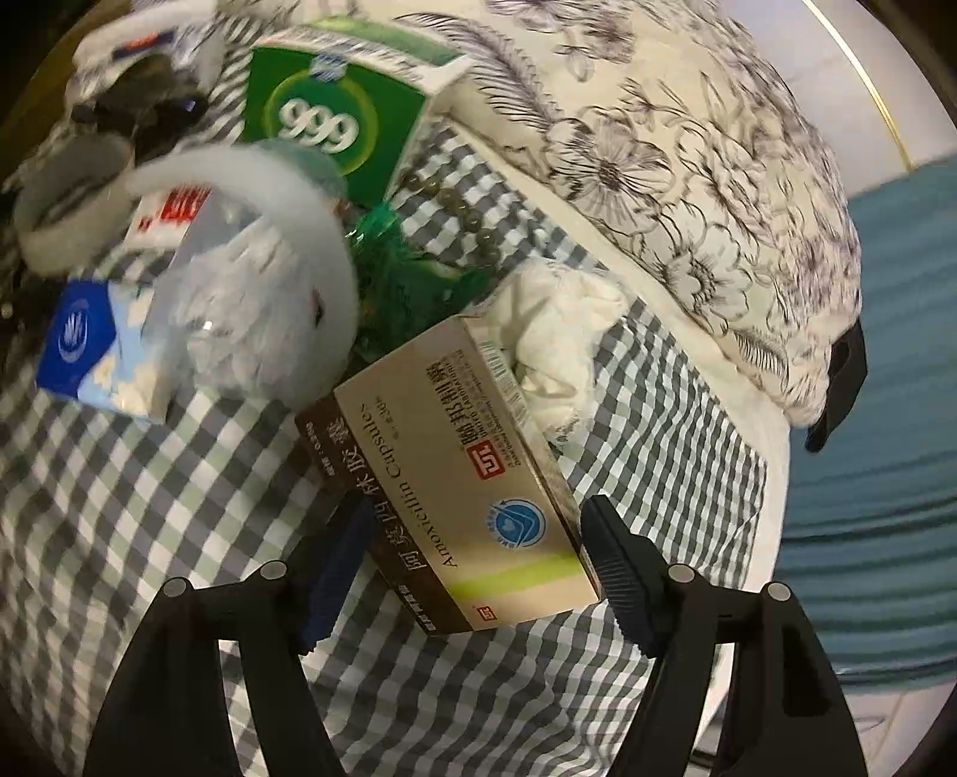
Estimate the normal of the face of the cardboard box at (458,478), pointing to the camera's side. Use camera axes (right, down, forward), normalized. x=-0.25, y=0.21, z=-0.95
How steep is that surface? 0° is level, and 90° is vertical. 49°.
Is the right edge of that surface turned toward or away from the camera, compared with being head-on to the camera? Toward.
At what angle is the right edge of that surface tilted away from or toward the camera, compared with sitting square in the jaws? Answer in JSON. {"direction": "toward", "degrees": 14}
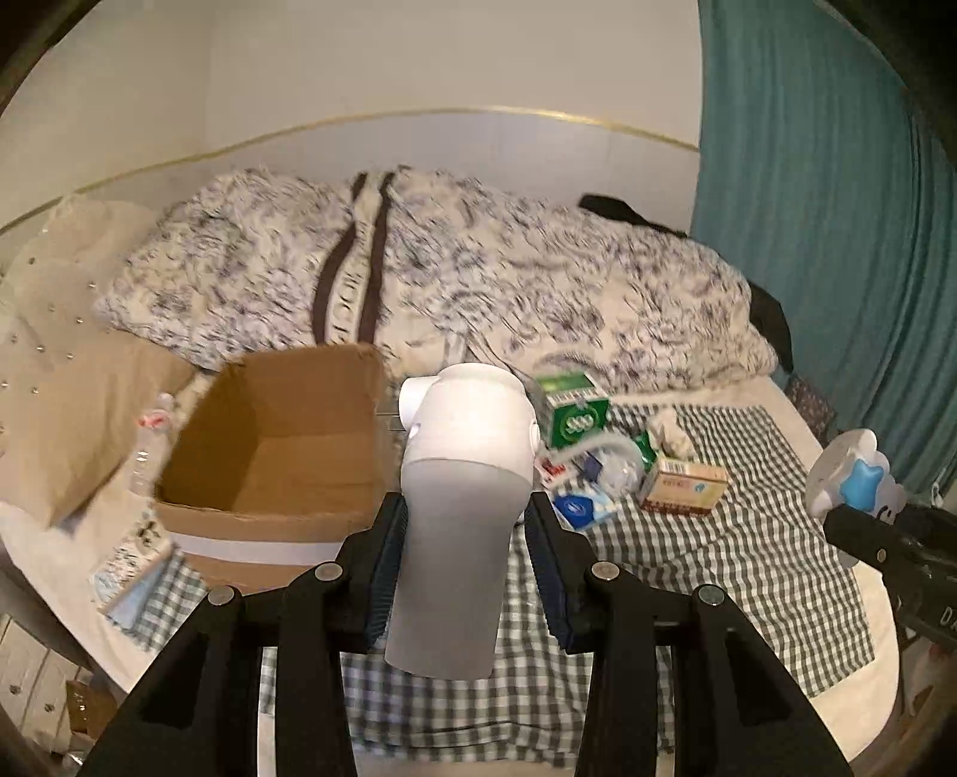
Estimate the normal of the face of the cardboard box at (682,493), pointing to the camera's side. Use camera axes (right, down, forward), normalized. x=-0.25, y=0.55, z=-0.80
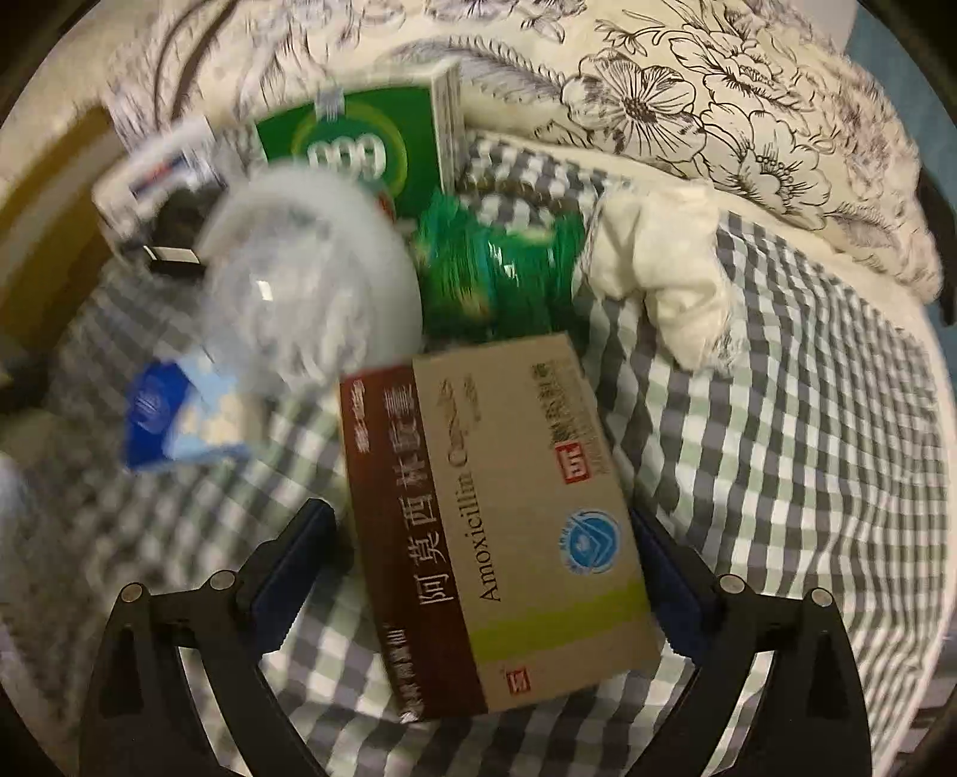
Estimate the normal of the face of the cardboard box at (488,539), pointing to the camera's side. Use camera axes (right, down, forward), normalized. x=0.00, y=-0.42, z=-0.91
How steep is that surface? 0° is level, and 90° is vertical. 1°.
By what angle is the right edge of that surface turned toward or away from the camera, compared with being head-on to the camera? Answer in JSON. {"direction": "away", "degrees": 1}
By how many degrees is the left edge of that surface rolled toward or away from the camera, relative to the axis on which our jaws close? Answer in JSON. {"direction": "none", "degrees": 0}
